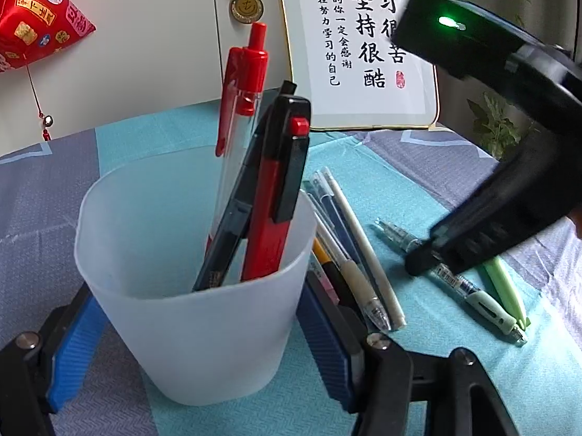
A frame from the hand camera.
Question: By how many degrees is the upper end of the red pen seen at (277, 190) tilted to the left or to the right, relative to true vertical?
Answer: 7° right

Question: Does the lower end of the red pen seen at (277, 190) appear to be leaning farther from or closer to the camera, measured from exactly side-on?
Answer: Farther

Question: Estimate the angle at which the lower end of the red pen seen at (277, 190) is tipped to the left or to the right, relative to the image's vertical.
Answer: 10° left

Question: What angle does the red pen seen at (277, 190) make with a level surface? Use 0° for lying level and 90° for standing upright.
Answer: 72°

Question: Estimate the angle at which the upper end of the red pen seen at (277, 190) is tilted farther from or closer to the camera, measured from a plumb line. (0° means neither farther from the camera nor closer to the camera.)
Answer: 17° farther

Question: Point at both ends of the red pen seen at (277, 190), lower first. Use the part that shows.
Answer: (258, 283) and (292, 95)

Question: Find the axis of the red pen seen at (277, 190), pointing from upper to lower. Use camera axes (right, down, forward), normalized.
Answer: x=-0.19, y=0.89, z=0.41

